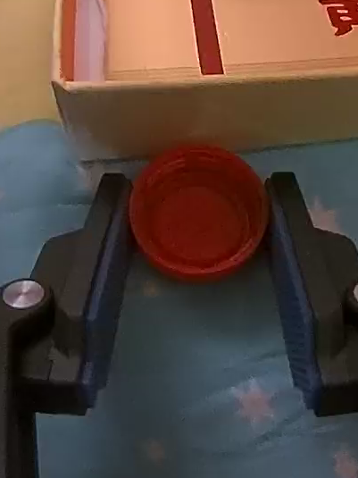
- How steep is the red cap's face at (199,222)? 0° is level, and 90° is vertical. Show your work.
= Normal (right, down, forward): (0.05, -0.08, -1.00)
Up: (0.04, -0.32, -0.95)
Result: 14°
